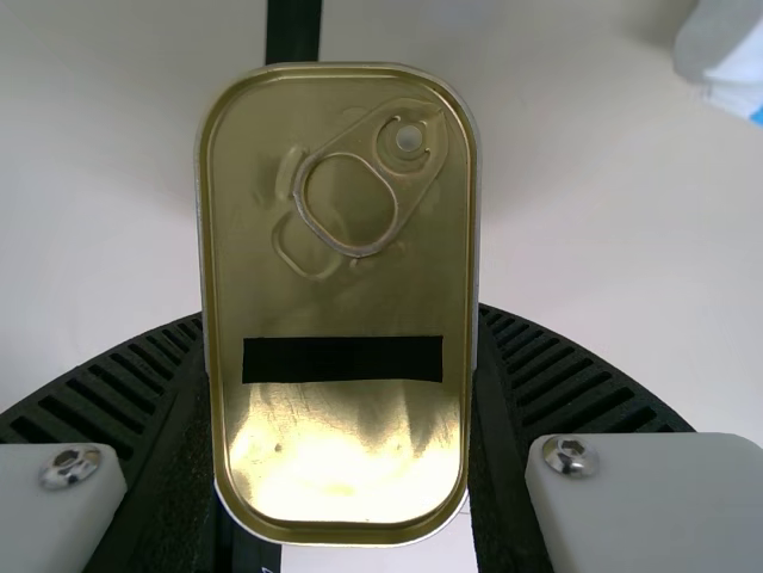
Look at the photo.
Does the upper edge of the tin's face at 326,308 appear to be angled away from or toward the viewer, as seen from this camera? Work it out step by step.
Normal (right, down, forward): (-0.04, 0.13, -0.99)
Result: Toward the viewer
